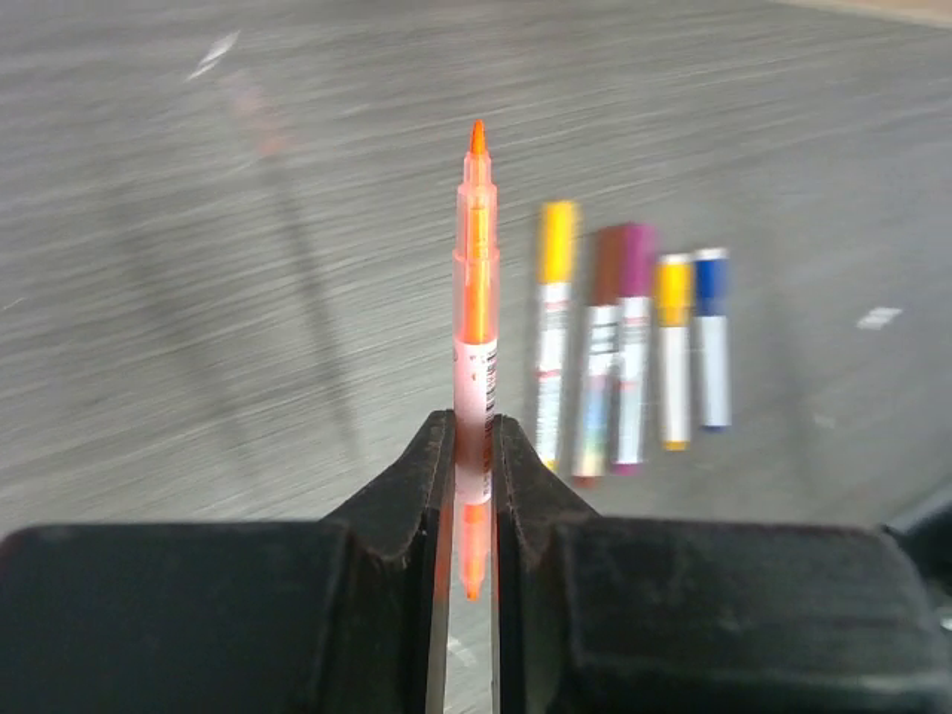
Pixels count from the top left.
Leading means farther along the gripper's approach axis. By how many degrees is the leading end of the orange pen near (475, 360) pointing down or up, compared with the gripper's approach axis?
up by 67°
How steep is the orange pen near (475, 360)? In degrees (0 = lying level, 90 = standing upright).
23°
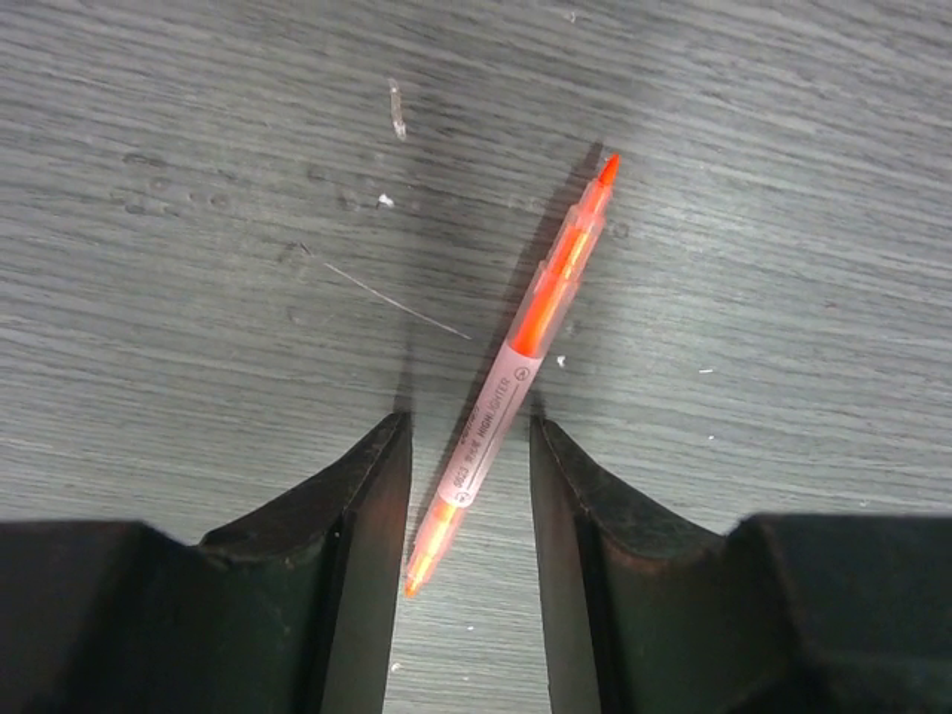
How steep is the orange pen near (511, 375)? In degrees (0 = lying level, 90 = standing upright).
2°
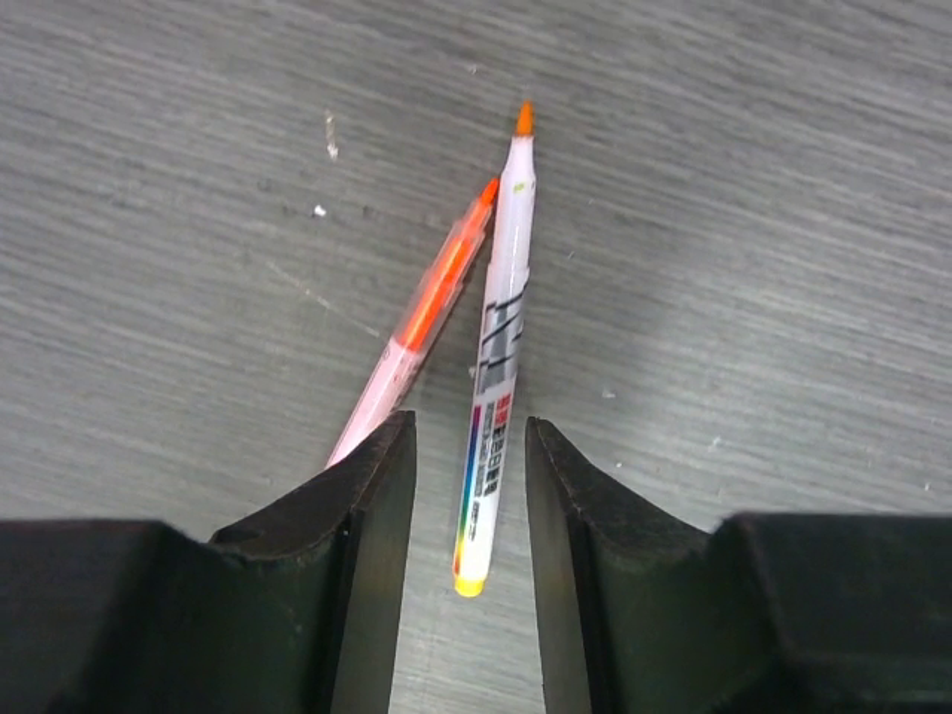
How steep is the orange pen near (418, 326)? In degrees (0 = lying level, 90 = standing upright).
3°
